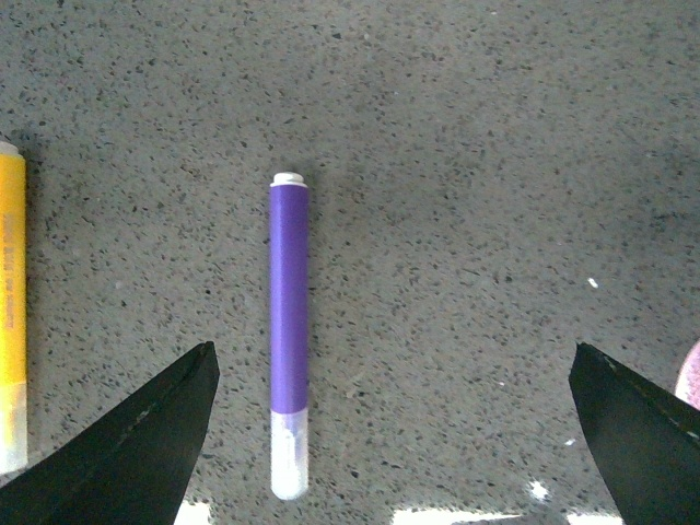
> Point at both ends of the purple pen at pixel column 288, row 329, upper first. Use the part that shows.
column 288, row 173 and column 289, row 499
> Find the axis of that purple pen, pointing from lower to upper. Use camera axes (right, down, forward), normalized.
[0.00, -1.00, 0.02]
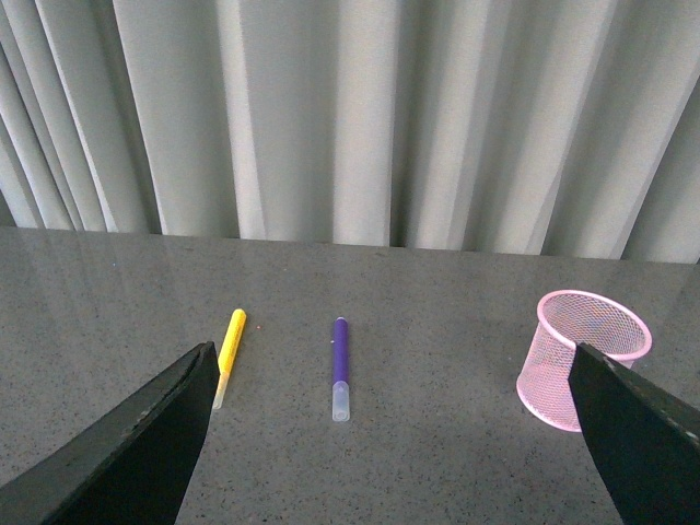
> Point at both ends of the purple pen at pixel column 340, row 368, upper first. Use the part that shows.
column 340, row 317 and column 341, row 420
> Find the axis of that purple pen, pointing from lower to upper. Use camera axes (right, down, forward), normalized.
[-0.02, -0.50, 0.86]
